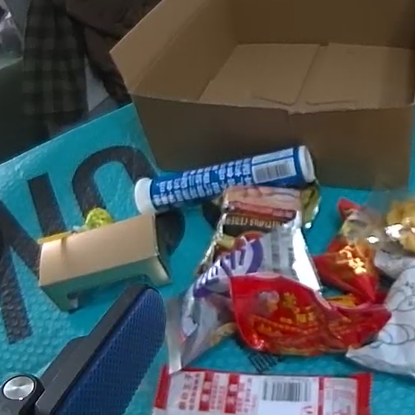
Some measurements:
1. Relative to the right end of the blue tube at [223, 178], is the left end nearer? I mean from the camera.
no
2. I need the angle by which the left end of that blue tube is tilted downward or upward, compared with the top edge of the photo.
down by 12 degrees
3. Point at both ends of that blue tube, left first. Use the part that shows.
[134, 197] and [312, 160]
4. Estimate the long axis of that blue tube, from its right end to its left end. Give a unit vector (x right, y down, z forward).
x=-0.90, y=0.17, z=0.41
